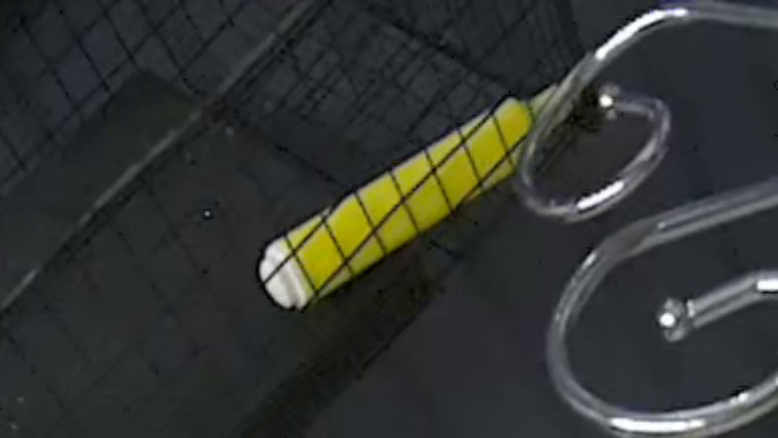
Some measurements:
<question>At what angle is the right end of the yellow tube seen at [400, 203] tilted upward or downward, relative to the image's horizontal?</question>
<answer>up by 33 deg</answer>
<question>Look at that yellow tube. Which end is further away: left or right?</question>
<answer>right</answer>
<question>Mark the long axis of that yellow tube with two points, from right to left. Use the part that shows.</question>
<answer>[536, 116] and [266, 290]</answer>
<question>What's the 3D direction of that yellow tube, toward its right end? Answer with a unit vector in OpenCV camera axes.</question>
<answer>(0.77, -0.45, 0.46)</answer>
